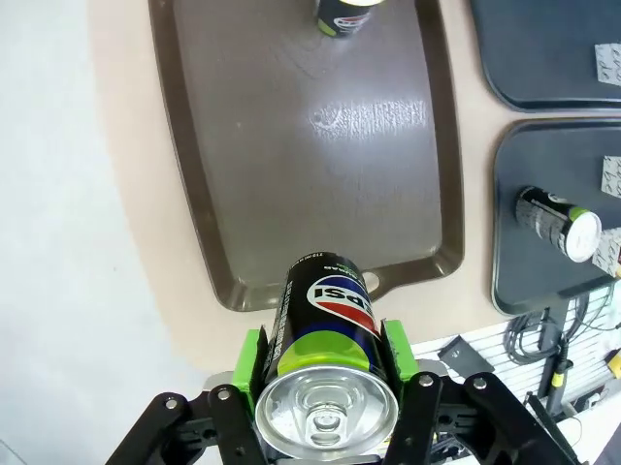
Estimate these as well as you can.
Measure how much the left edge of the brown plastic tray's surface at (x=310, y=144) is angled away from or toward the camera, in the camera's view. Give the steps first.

Normal (right, down, forward): (0.03, 0.34, -0.94)
Result: 1 degree toward

